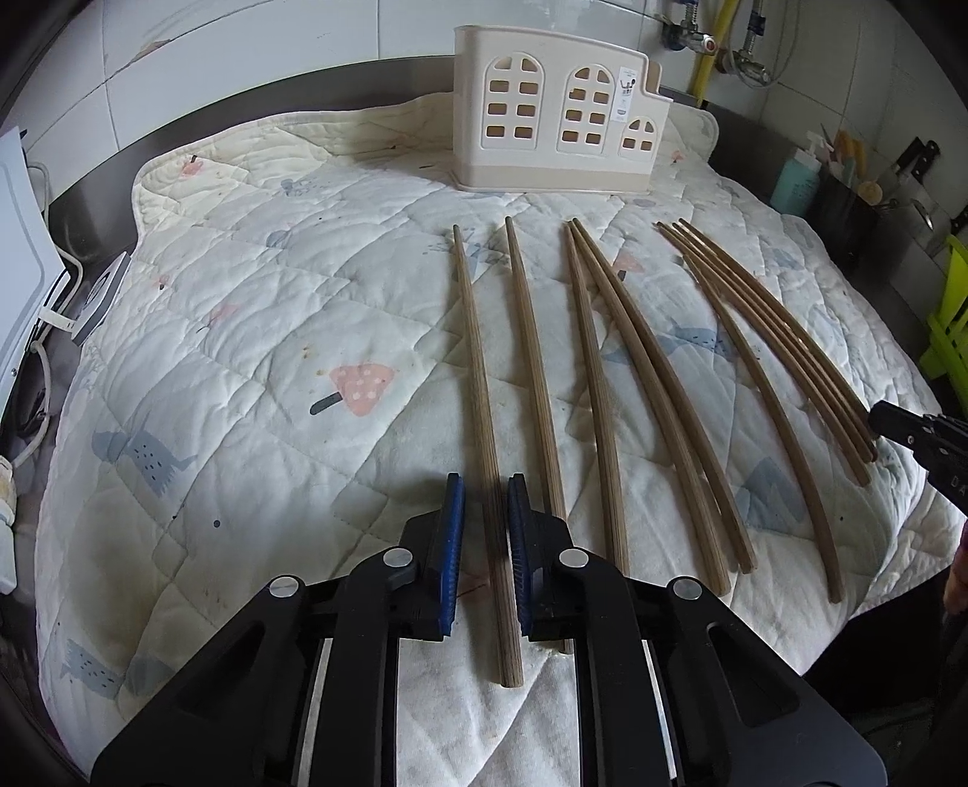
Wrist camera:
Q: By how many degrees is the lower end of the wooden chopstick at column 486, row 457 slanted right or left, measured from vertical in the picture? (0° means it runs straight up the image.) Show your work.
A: Ends: lower column 516, row 687; upper column 459, row 224
Result: 7 degrees right
